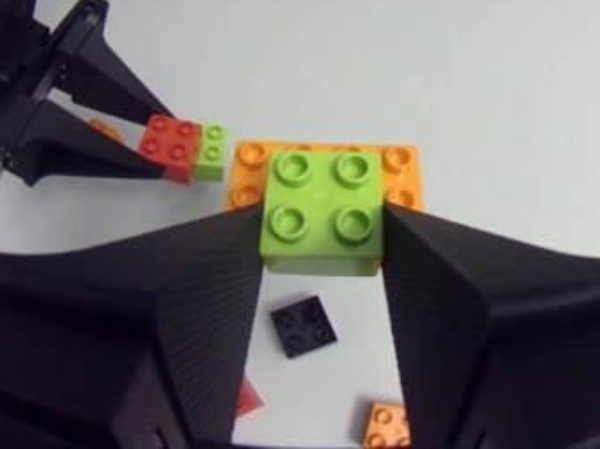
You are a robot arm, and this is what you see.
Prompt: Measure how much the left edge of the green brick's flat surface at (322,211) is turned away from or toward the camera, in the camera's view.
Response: 2° away from the camera.

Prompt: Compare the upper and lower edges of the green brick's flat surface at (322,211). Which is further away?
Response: The upper edge.

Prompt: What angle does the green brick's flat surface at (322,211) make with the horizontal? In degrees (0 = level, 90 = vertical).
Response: 6°.

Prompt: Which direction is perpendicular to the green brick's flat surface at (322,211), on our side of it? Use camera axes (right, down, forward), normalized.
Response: (-0.09, -0.27, -0.96)

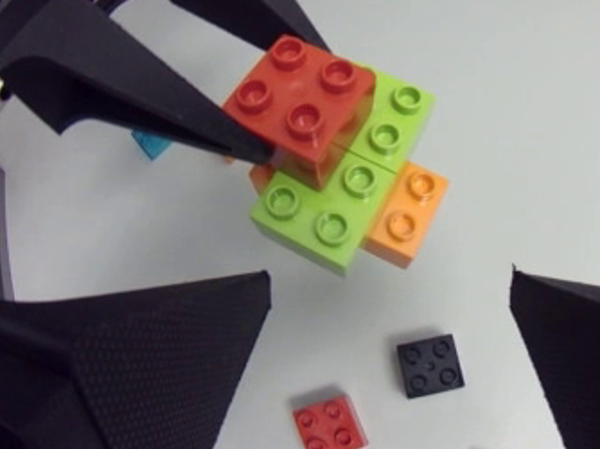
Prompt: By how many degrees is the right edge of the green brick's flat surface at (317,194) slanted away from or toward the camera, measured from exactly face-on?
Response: 6° toward the camera.

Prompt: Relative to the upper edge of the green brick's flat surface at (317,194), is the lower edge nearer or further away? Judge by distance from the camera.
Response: Nearer.

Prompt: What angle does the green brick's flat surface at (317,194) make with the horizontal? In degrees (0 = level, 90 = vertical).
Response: 13°.

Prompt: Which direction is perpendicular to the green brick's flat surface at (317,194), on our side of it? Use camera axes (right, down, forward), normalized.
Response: (-0.13, -0.29, -0.95)

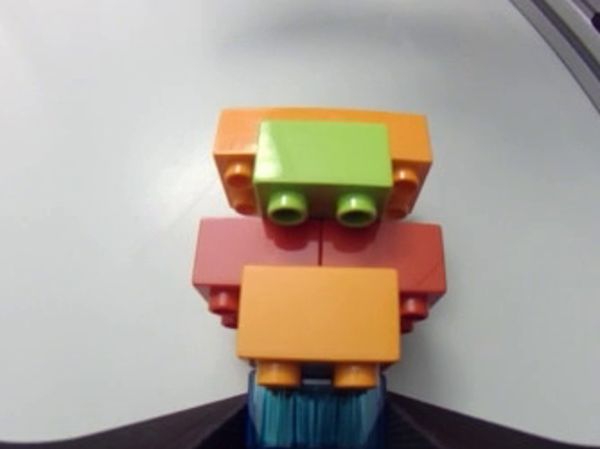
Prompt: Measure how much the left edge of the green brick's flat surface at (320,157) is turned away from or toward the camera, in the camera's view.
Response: 3° toward the camera.

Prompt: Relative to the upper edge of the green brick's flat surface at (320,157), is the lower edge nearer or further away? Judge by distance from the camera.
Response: Nearer.

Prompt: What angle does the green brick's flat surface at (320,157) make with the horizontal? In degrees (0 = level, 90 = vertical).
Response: 2°.

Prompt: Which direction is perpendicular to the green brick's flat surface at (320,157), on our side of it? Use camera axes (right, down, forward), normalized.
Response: (0.00, -0.44, -0.90)

